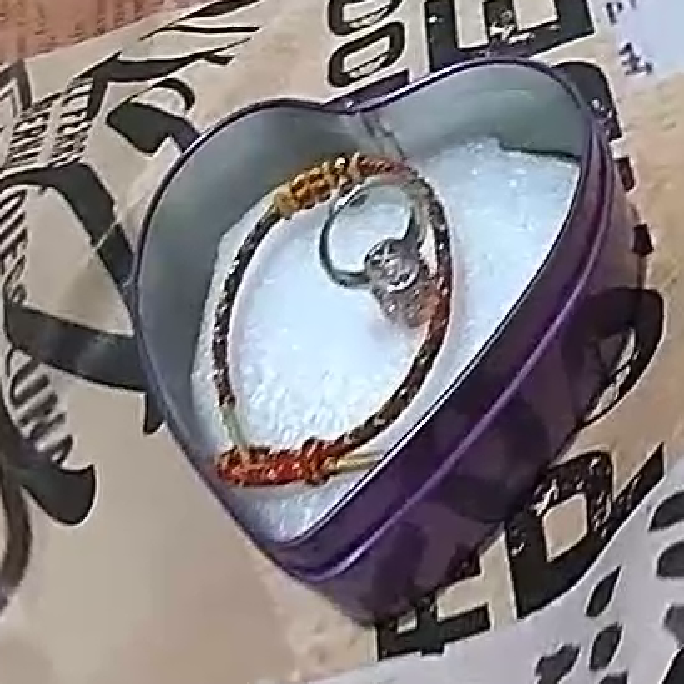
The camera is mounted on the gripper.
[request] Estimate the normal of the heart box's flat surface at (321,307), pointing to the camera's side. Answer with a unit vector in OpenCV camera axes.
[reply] x=-0.48, y=-0.45, z=-0.76
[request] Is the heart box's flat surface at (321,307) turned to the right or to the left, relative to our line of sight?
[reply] To the left.
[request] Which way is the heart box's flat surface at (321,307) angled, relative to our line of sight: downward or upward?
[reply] Upward.
